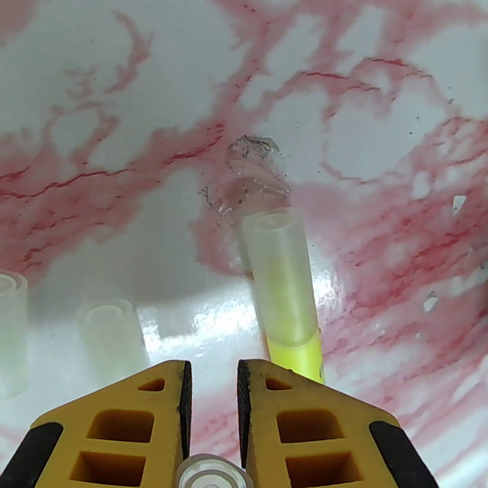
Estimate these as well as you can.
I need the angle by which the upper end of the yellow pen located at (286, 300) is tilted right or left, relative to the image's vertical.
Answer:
10 degrees left
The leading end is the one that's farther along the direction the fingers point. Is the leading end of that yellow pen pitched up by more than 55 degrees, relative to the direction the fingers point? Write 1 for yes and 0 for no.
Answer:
1
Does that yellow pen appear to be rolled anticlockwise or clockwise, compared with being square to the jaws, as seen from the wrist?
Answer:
Anticlockwise
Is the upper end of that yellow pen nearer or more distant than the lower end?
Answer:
Nearer
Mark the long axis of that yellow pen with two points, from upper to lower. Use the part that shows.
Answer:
(269, 210) and (301, 388)
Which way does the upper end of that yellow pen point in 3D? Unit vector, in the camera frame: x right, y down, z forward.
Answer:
(-0.20, -0.96, -0.21)
